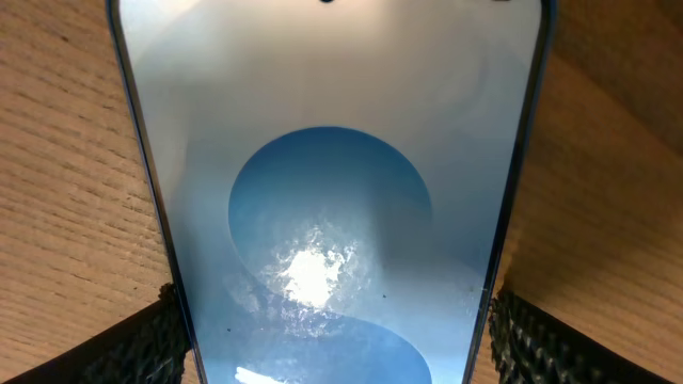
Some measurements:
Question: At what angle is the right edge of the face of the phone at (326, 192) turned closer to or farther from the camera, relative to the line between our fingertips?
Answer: Closer by 1 deg

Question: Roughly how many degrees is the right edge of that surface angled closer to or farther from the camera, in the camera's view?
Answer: Closer by 4 deg

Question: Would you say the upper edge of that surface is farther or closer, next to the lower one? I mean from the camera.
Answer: Closer

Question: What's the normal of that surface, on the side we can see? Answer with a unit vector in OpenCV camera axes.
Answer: [-0.02, 0.38, -0.92]

